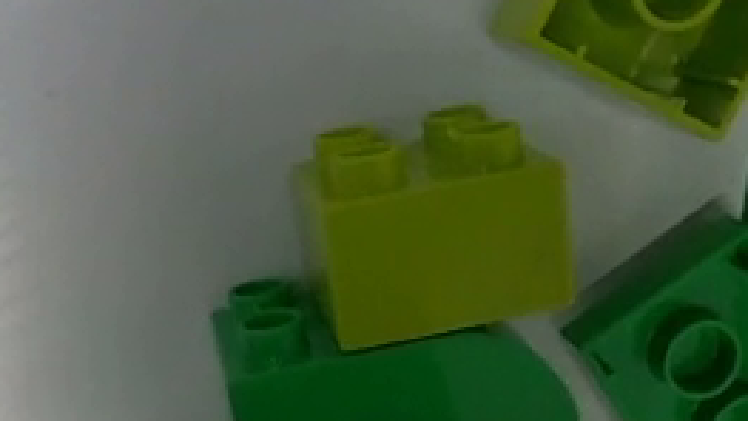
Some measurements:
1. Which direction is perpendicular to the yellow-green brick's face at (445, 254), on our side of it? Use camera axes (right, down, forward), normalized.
x=0.18, y=0.14, z=-0.97
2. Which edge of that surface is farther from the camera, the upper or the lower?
lower
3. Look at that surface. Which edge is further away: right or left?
right
